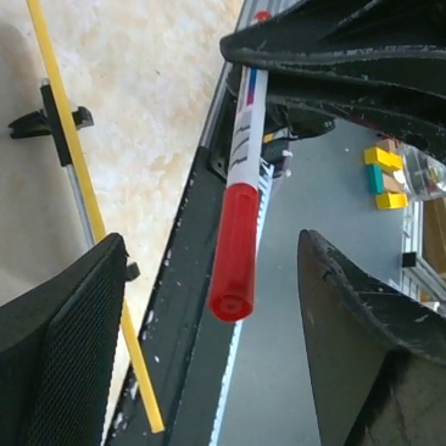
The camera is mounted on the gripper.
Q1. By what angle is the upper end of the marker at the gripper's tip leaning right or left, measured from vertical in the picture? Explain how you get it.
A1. Ends: upper x=254, y=68; lower x=229, y=322
Result: Right by 6°.

